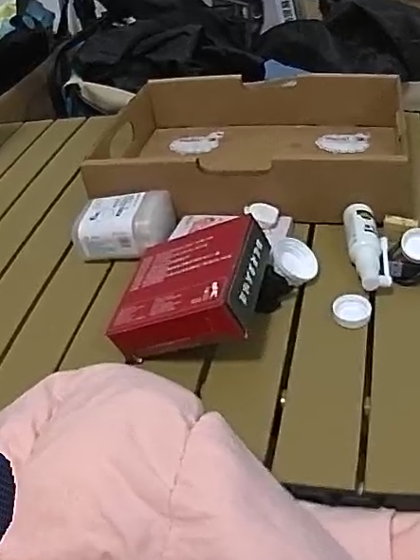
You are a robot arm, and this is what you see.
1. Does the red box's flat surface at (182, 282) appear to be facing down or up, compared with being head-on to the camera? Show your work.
Normal (right, down, forward): [-0.48, -0.72, -0.50]
Result: up
